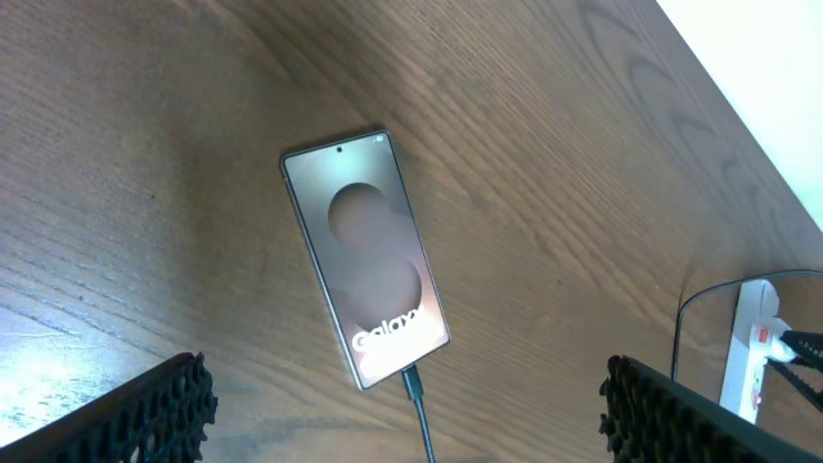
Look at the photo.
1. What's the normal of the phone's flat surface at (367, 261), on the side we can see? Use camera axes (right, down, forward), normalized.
x=0.49, y=0.00, z=-0.87
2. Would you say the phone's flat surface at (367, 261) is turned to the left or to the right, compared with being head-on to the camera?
to the right
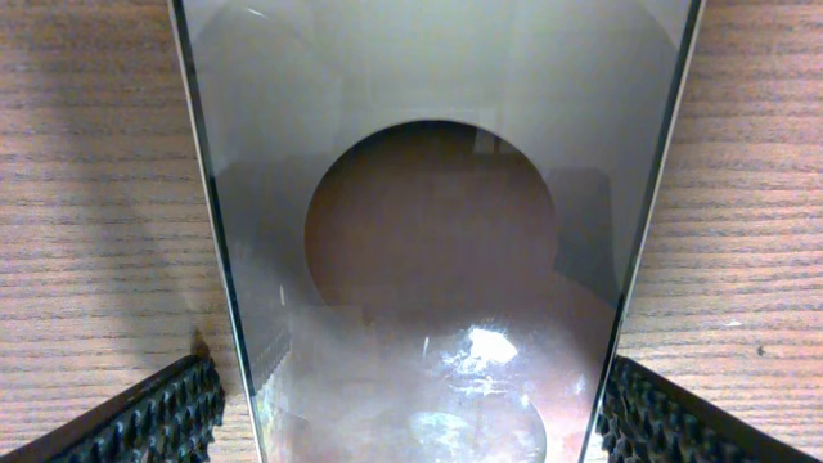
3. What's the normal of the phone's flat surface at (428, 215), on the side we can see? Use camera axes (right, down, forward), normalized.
x=0.03, y=0.37, z=-0.93
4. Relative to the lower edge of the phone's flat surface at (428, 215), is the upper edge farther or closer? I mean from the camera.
closer
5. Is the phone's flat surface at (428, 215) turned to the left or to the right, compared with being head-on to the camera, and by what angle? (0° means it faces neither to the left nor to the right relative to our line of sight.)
to the right by 4°
